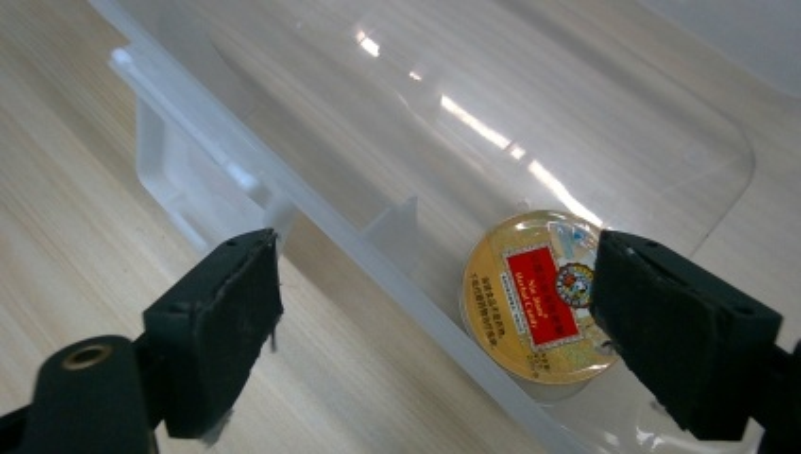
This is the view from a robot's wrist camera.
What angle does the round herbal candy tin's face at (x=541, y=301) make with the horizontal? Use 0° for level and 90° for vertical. 2°
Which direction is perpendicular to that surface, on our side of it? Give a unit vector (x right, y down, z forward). [-0.07, -0.27, -0.96]
